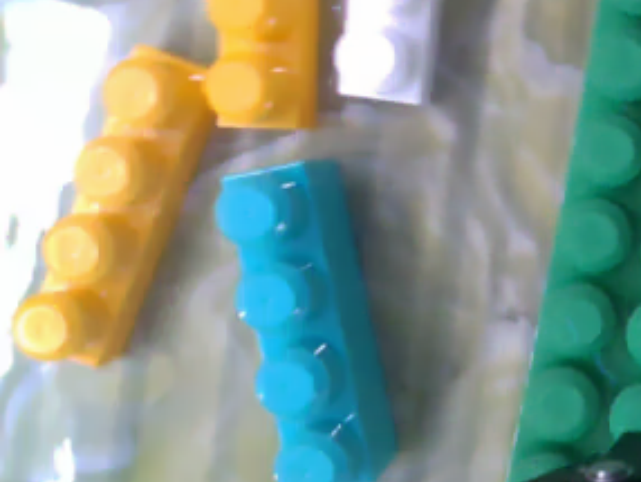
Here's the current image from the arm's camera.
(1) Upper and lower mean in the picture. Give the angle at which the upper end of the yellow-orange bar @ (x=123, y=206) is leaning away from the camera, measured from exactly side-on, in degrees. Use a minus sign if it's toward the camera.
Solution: -14
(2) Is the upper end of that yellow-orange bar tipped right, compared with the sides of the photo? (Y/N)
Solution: Y
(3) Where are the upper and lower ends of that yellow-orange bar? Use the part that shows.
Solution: (x=175, y=56) and (x=69, y=364)
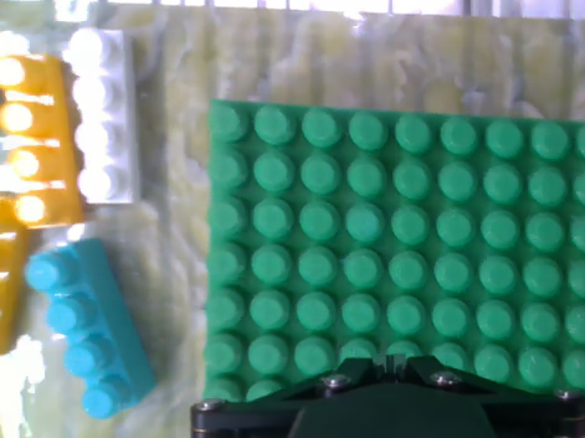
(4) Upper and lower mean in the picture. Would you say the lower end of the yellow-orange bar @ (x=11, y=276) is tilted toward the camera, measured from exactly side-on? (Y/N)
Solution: N
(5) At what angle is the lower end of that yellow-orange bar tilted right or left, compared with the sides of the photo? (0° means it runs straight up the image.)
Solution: 3 degrees left
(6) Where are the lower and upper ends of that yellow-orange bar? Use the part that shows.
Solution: (x=7, y=353) and (x=15, y=200)
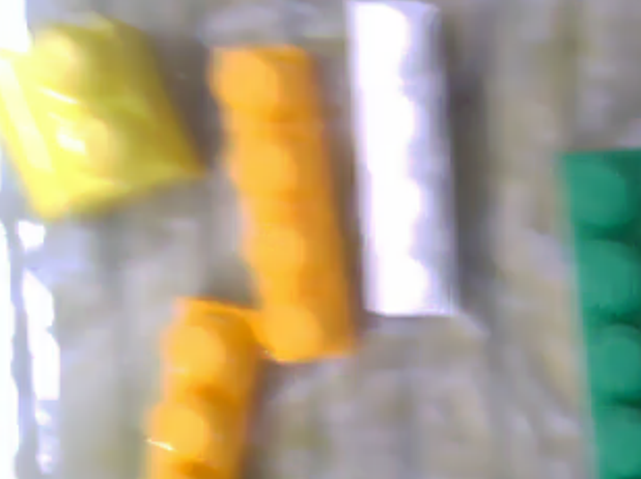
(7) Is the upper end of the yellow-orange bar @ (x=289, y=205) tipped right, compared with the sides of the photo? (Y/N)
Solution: N
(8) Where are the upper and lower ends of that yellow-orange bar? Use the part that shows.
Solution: (x=259, y=45) and (x=318, y=358)
